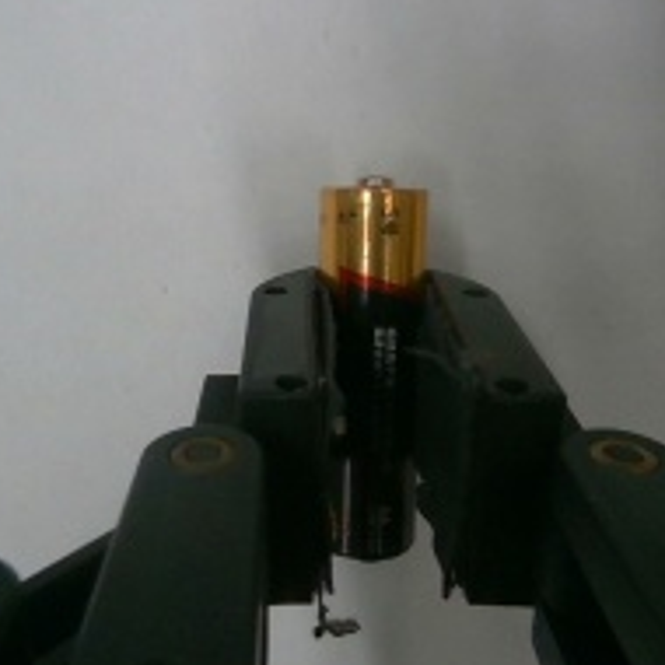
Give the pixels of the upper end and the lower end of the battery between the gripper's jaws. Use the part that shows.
x=377, y=176 and x=372, y=558
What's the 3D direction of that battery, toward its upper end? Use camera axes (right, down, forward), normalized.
(0.01, -0.99, -0.10)
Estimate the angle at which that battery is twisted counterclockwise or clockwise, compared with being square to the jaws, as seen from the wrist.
0 deg
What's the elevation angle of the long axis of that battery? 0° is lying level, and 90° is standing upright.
4 deg
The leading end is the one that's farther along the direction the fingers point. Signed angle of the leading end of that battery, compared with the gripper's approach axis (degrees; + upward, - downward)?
75
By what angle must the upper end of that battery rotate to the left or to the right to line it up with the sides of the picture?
turn it 1 deg left
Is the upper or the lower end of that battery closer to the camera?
upper
